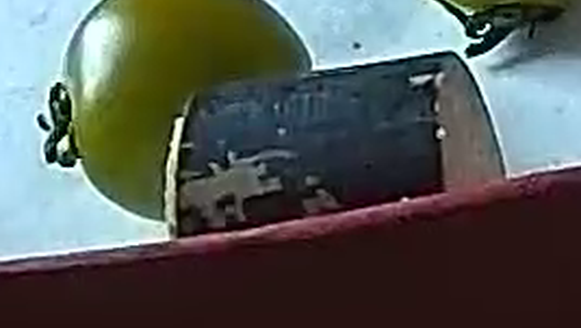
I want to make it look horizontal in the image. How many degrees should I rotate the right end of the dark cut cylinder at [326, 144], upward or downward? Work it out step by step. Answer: Ends: right [493, 114]; left [159, 173]
Result: turn it 10 degrees downward
